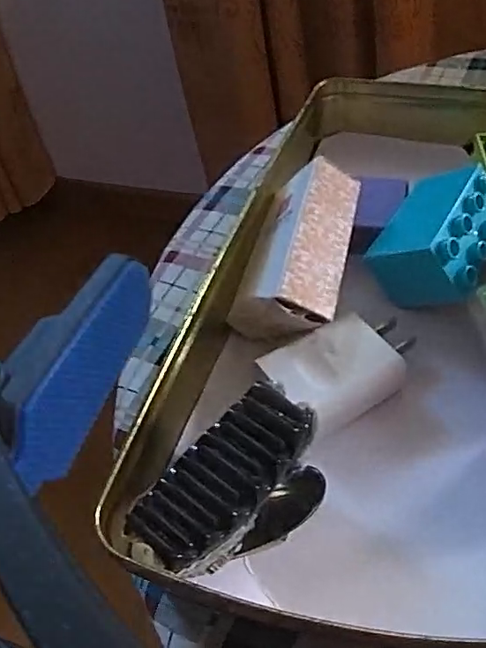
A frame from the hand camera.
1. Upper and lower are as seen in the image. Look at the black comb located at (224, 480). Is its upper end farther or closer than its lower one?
Farther
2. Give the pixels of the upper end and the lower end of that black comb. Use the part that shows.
(292, 396) and (154, 559)
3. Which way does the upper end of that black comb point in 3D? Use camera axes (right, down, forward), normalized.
x=0.62, y=-0.69, z=0.38
